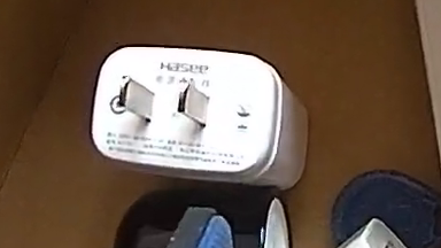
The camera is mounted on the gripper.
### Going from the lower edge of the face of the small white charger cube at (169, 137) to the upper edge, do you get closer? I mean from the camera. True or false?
False

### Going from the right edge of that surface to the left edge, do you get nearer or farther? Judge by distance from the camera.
Farther

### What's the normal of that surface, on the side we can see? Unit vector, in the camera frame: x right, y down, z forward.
[-0.27, -0.15, -0.95]

